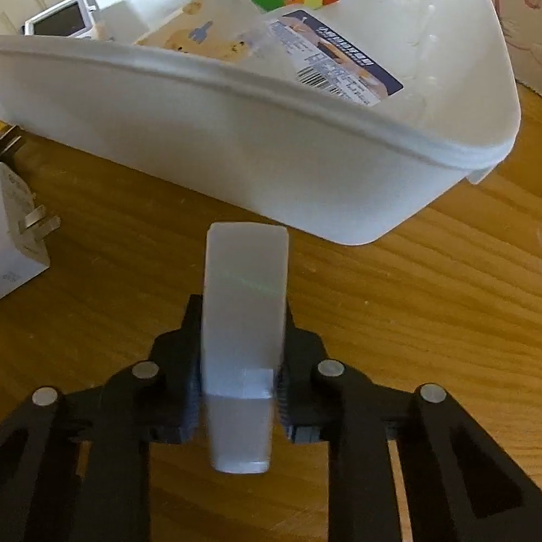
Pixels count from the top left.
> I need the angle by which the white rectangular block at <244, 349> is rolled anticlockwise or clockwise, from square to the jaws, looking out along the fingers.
Clockwise by 2 degrees.
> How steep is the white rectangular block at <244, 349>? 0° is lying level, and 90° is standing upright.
20 degrees.
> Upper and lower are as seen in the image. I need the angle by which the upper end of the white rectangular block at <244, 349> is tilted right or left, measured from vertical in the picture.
Right by 3 degrees.
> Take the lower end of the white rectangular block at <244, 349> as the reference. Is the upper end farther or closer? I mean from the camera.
Closer.
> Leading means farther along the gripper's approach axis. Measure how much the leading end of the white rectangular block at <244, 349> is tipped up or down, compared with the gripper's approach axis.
Up by 74 degrees.
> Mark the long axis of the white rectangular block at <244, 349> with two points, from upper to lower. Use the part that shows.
<249, 222> and <238, 474>
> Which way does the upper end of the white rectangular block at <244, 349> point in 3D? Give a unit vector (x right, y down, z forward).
x=0.04, y=-0.99, z=-0.14
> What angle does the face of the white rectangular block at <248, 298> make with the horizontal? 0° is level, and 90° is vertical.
15 degrees.
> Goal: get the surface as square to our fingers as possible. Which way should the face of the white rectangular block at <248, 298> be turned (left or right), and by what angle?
Turn it right by 3 degrees.
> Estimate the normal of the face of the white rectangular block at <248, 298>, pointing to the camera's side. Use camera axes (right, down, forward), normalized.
x=0.05, y=0.05, z=-1.00
